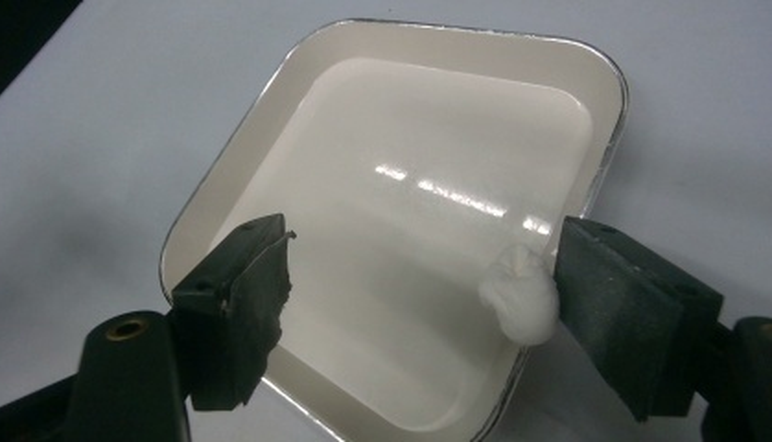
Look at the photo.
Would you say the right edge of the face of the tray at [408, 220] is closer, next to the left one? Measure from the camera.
Yes
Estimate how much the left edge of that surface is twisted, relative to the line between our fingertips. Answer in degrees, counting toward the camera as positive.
-22
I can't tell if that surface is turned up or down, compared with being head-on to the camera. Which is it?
Up
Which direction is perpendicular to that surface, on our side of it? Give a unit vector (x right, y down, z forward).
[-0.36, -0.39, -0.85]
